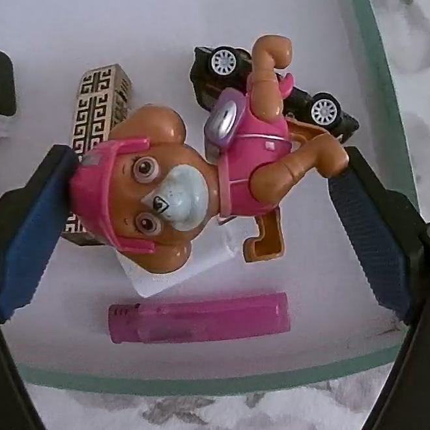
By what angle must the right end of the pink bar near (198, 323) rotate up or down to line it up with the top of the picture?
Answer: Turn it 4 deg down.
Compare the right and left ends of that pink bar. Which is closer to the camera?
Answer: The right end.
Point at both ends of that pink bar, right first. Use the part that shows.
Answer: (288, 311) and (107, 325)
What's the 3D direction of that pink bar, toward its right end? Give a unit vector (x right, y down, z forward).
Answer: [0.98, -0.14, -0.14]
